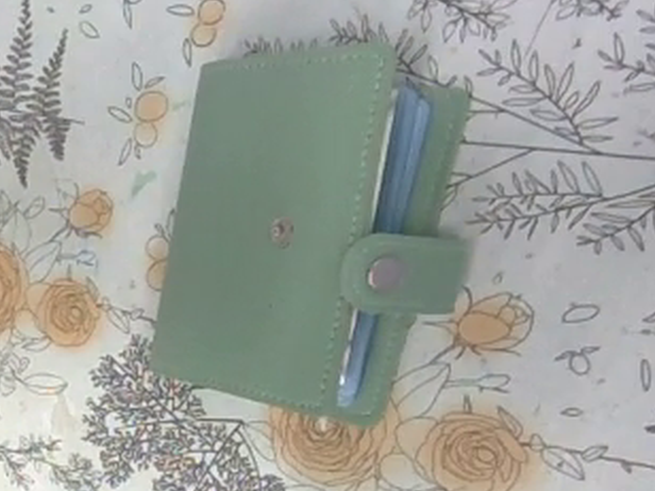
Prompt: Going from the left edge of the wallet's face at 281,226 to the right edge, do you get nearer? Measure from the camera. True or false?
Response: True.

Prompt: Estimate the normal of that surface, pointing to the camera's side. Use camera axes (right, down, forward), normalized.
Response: [-0.58, -0.09, -0.81]

